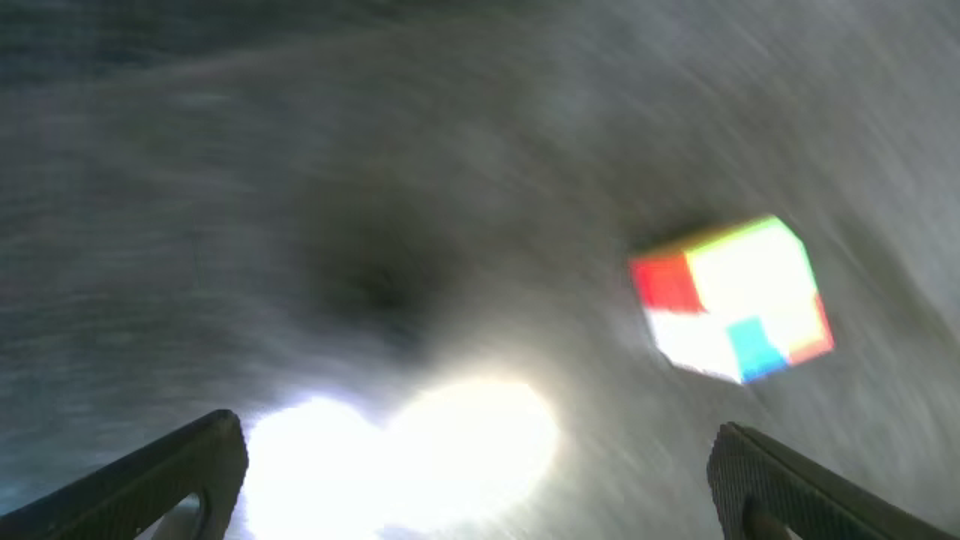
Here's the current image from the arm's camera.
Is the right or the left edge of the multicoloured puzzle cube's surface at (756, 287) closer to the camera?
The left edge
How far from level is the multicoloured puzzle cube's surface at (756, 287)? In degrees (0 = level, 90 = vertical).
3 deg
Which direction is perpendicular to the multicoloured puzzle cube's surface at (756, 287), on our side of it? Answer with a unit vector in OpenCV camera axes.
x=0.16, y=-0.02, z=-0.99
